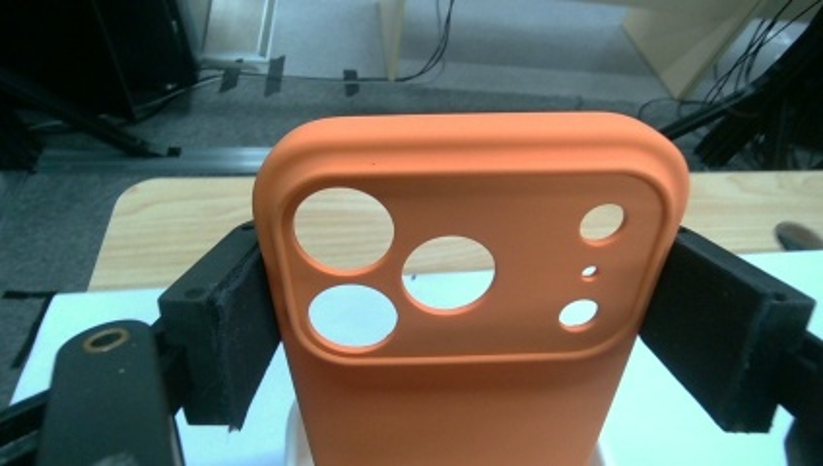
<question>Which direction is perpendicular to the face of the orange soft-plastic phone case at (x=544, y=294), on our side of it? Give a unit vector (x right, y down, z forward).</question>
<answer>[0.01, 0.49, -0.87]</answer>
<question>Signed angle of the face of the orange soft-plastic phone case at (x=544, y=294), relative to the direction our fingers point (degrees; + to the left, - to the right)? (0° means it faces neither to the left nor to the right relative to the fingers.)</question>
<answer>0</answer>
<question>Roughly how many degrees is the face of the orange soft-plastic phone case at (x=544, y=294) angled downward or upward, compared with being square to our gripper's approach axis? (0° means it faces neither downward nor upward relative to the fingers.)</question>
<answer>12° down.</answer>
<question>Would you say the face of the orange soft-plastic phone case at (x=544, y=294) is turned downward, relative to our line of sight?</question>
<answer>Yes.</answer>
